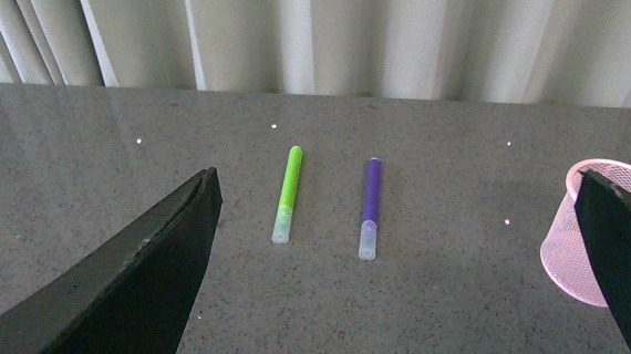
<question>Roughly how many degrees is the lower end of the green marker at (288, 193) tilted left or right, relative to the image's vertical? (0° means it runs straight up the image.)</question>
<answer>11° left</answer>
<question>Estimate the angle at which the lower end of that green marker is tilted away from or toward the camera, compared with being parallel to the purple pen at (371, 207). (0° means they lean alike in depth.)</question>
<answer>2° away from the camera</answer>
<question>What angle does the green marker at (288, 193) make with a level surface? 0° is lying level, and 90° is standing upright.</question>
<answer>4°</answer>
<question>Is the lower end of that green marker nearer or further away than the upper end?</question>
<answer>Nearer</answer>
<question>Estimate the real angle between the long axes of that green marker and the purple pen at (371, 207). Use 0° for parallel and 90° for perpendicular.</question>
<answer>5°</answer>
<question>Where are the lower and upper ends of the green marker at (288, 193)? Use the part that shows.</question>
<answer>(279, 243) and (297, 146)</answer>
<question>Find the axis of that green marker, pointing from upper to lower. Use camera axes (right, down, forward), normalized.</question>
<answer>[-0.09, 0.72, -0.68]</answer>
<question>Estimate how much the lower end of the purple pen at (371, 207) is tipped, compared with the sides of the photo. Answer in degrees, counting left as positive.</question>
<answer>4</answer>
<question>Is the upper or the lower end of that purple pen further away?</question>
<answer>The upper end</answer>
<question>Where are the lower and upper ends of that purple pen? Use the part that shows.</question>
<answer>(367, 259) and (374, 158)</answer>
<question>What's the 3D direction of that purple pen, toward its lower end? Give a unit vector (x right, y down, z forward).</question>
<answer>[-0.16, 0.68, -0.72]</answer>
